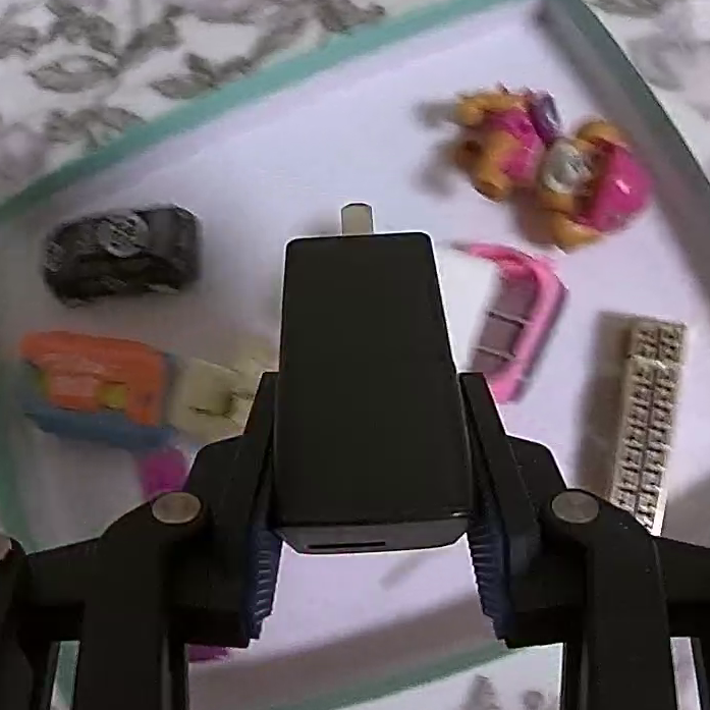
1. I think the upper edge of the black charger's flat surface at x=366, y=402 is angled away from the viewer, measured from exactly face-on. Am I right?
Yes
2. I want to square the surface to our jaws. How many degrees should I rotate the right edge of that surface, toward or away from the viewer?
Turn it away from the viewer by 2 degrees
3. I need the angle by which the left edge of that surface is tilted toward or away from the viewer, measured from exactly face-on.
Away by 2 degrees
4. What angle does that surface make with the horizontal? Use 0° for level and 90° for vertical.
15 degrees
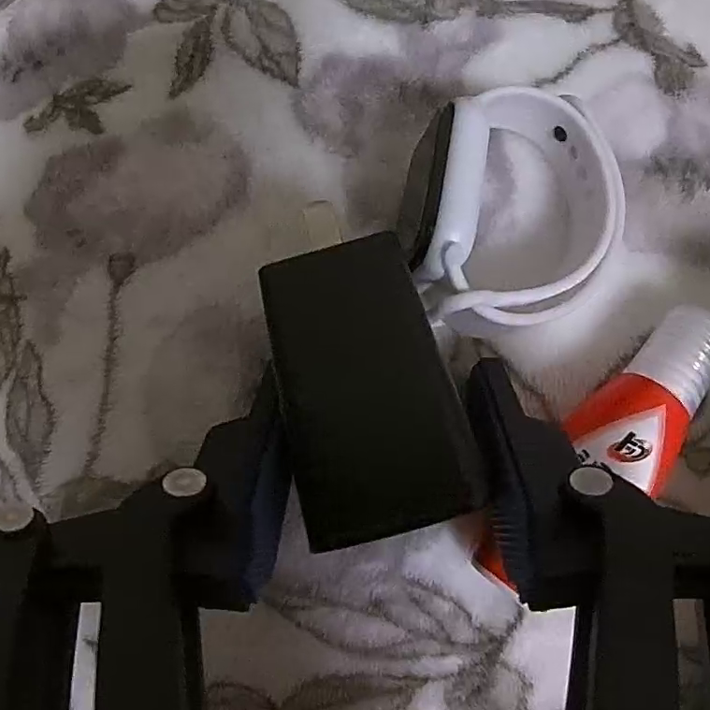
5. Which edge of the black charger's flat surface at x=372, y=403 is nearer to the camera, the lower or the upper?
Lower
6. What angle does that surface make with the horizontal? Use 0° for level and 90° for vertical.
8 degrees
